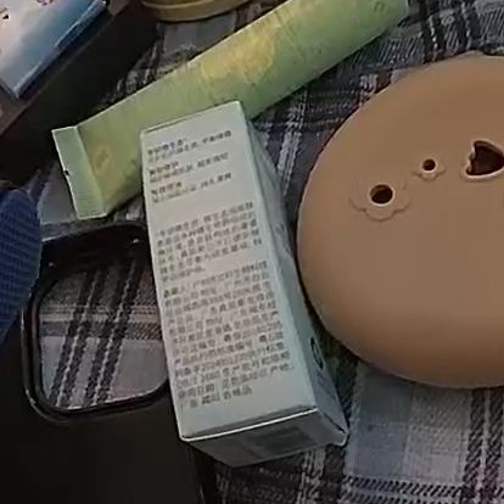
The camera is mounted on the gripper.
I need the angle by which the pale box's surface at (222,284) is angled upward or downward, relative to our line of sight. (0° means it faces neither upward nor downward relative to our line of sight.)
Up by 26 degrees
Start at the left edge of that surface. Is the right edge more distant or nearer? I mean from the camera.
Nearer
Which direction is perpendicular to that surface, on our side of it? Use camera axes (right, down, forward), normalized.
[-0.34, -0.44, -0.83]
